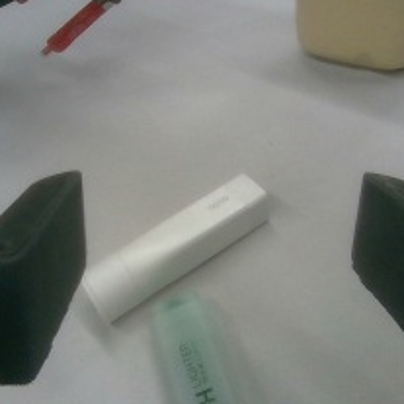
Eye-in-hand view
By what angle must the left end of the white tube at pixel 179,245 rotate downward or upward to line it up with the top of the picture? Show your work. Ends: left 91,303; right 264,189
Result: turn it upward by 33°
